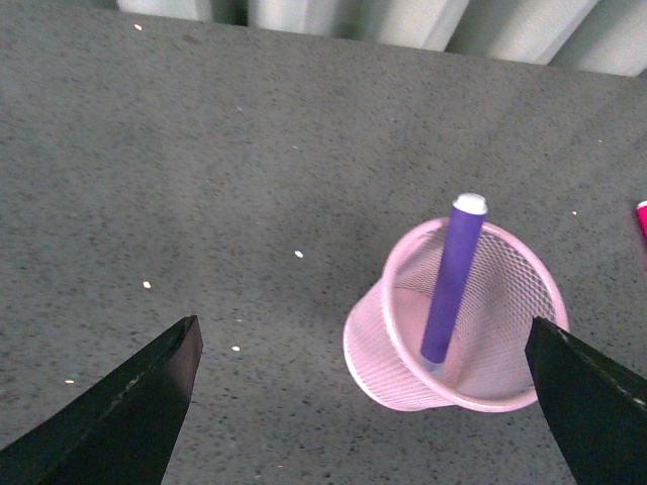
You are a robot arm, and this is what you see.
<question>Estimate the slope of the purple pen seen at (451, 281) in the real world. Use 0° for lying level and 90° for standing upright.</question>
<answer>56 degrees.</answer>
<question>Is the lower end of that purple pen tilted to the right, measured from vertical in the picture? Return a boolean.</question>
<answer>False</answer>
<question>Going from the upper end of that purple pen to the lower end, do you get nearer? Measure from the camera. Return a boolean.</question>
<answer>False</answer>
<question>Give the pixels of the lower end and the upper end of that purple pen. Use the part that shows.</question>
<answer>(427, 368) and (474, 193)</answer>
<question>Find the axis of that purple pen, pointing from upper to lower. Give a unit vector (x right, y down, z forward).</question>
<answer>[-0.07, 0.88, 0.47]</answer>
